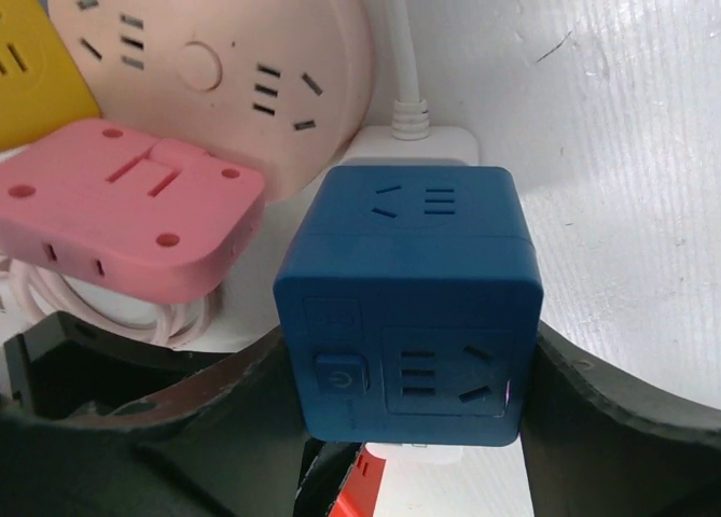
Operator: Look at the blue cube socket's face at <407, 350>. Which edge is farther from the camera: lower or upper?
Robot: the lower edge
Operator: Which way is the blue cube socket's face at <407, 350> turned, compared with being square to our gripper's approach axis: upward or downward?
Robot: upward
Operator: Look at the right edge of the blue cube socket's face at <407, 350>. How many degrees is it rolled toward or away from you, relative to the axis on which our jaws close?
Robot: toward me by 2 degrees
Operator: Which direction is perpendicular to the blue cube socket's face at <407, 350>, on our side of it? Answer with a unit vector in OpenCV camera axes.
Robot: (-0.14, 0.49, -0.86)
